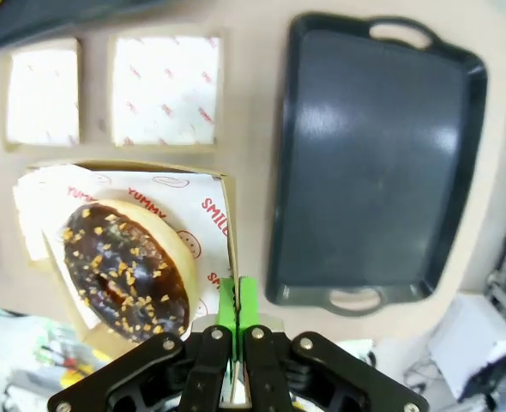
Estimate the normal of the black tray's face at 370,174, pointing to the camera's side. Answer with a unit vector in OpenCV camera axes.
(0.04, 0.37, -0.93)
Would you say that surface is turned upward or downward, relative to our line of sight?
down
